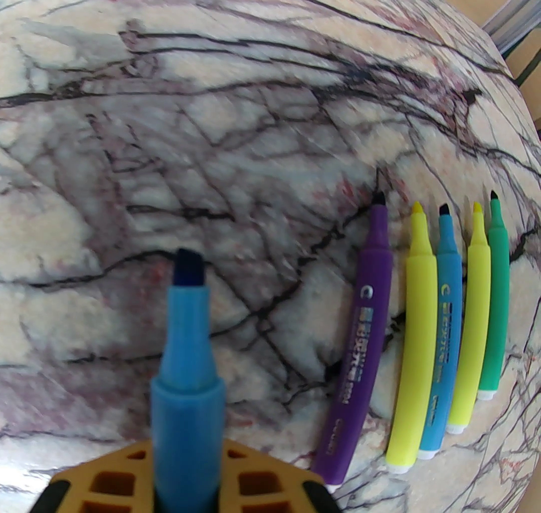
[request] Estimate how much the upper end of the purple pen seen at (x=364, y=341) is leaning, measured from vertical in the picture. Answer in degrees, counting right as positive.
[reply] 11
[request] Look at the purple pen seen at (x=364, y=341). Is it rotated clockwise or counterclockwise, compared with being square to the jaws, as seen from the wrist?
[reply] Clockwise.
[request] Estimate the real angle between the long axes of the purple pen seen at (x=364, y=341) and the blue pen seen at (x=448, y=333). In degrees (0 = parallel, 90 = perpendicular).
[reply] 8°.
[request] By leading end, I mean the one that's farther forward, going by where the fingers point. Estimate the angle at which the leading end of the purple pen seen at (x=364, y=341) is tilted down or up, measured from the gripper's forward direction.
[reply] 53° up.
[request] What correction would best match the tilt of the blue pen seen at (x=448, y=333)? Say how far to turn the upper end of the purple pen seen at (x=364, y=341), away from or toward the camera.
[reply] Turn it 4° toward the camera.
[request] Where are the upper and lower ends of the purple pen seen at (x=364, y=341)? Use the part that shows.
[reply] (x=379, y=192) and (x=323, y=484)
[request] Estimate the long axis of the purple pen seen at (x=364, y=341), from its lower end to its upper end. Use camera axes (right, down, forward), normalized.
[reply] (0.17, -0.96, 0.23)
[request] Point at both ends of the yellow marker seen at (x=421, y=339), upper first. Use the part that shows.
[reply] (x=417, y=202) and (x=397, y=473)
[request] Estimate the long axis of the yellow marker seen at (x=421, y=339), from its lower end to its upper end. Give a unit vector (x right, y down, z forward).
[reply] (0.03, -0.98, 0.18)
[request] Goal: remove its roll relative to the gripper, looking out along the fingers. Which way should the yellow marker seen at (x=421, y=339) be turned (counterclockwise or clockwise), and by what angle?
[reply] Turn it 6° counterclockwise.
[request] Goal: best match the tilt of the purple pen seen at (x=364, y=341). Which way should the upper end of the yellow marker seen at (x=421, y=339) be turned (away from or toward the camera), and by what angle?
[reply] Turn it 6° away from the camera.
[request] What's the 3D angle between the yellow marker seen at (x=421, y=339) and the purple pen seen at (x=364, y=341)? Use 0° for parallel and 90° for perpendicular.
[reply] 9°.
